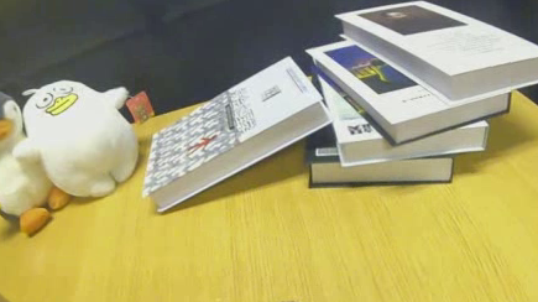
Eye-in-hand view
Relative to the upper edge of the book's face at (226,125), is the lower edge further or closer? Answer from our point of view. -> Closer.
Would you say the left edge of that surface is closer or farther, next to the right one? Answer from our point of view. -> Farther.
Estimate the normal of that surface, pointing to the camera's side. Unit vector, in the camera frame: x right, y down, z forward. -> [-0.49, -0.69, -0.52]
